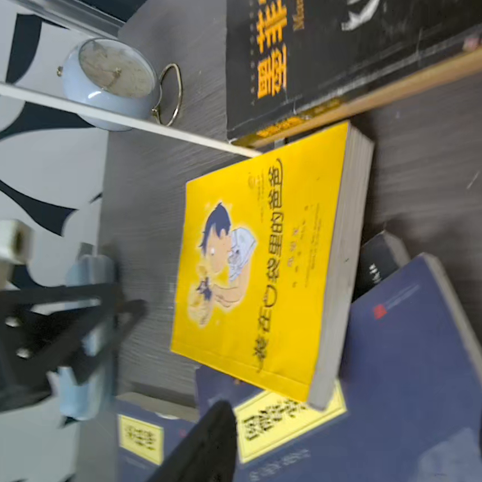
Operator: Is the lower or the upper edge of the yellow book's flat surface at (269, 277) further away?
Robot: the upper edge
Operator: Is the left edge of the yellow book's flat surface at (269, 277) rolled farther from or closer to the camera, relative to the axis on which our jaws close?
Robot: farther from the camera
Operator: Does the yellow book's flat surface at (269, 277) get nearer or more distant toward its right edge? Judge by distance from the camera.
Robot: nearer
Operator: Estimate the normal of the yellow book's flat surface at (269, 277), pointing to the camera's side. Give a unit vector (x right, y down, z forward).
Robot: x=-0.89, y=-0.22, z=-0.40
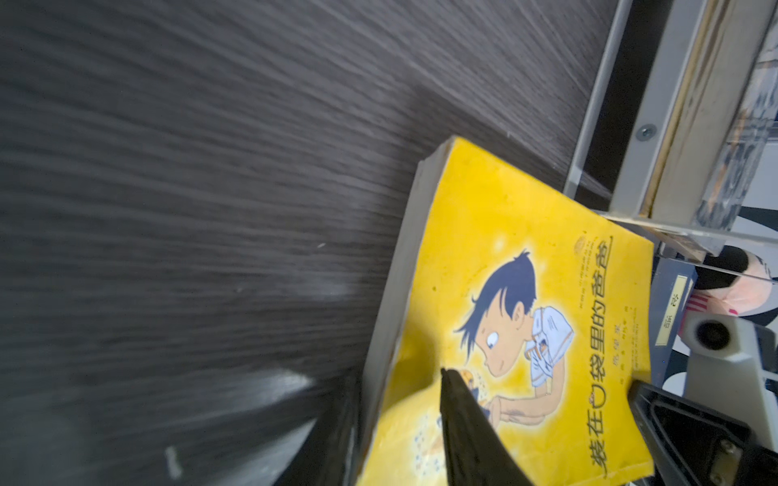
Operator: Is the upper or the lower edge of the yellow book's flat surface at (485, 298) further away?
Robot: the lower edge
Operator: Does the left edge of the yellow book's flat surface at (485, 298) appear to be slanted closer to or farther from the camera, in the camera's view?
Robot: closer to the camera
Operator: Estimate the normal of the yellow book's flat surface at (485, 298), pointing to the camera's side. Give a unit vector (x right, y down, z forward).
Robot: x=0.51, y=0.17, z=-0.85
